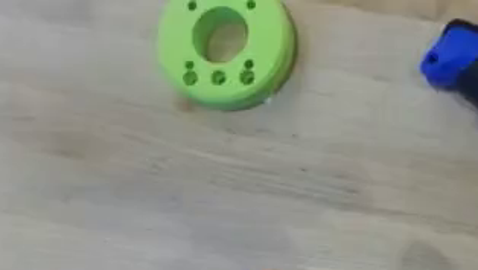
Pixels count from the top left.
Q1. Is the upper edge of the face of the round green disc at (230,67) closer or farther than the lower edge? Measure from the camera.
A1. farther

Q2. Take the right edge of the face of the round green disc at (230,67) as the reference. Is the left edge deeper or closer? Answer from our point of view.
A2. deeper

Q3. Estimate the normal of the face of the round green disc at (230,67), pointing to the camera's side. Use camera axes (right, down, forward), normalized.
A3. x=-0.36, y=-0.27, z=-0.89

